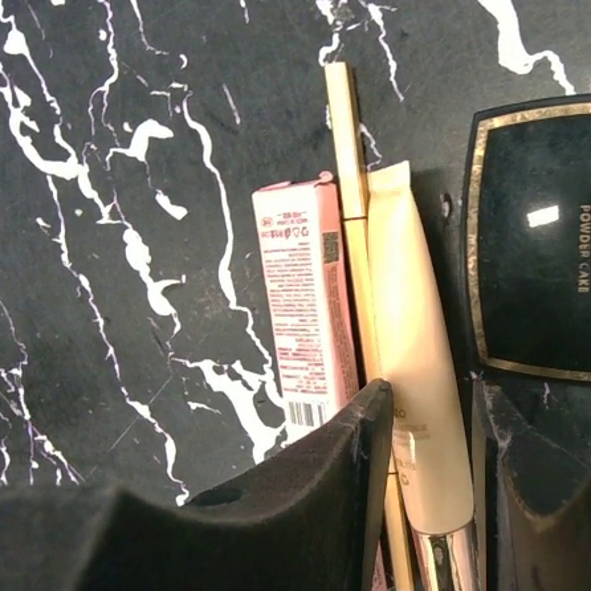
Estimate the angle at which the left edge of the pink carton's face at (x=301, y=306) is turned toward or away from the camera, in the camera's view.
39 deg away from the camera

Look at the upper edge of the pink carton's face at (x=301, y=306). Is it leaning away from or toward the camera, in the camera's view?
Toward the camera

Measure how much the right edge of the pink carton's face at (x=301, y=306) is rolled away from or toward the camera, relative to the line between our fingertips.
25 deg toward the camera

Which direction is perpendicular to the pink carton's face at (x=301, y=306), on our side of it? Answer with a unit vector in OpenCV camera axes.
(-0.63, 0.14, -0.76)

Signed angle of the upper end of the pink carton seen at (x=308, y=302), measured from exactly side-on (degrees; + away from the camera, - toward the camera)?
-6

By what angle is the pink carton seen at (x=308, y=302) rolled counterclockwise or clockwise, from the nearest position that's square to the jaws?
6 deg counterclockwise

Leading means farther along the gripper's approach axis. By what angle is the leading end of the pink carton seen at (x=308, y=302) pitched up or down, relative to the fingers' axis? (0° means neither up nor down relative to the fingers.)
49 deg up

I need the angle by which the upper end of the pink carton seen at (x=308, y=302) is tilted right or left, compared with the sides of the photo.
7 deg left

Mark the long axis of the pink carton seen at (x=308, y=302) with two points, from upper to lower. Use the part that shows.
(x=292, y=174) and (x=324, y=426)

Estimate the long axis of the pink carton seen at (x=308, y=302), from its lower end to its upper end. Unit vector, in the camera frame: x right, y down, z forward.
(-0.12, -0.99, -0.08)

